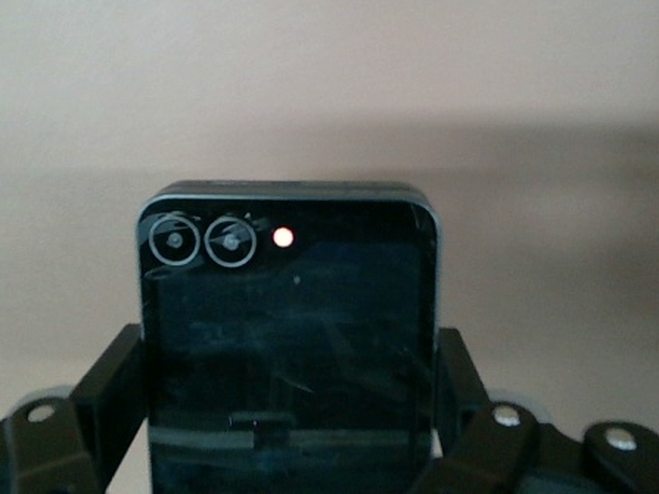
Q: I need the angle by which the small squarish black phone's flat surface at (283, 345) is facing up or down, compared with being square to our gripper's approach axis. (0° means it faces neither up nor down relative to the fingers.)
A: 0°
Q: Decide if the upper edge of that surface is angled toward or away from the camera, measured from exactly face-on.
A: toward
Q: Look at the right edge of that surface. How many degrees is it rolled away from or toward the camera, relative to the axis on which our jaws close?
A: toward by 1°
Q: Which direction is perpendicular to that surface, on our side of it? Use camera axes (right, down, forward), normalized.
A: x=-0.01, y=0.30, z=-0.96
